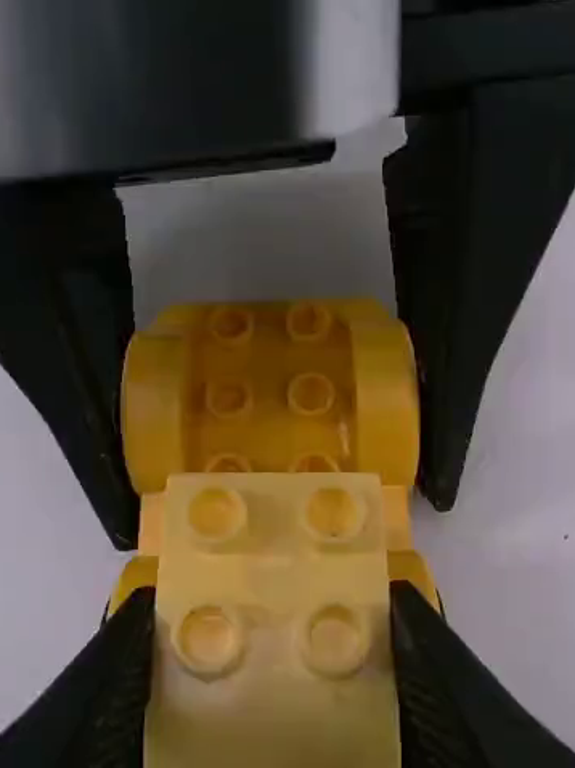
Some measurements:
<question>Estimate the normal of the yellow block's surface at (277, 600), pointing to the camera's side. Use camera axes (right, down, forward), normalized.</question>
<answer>(0.00, -0.49, -0.87)</answer>
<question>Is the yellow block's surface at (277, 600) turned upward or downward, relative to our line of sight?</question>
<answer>up</answer>
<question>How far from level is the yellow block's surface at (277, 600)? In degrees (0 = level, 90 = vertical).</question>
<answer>7°</answer>
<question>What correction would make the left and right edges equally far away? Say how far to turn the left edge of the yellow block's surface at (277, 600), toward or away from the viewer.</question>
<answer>turn it toward the viewer by 1°</answer>
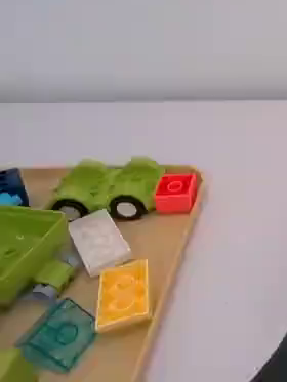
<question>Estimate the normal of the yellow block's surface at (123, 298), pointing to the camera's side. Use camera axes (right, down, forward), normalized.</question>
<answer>(-0.21, -0.78, -0.59)</answer>
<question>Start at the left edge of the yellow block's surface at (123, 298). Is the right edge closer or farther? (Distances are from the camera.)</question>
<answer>closer</answer>
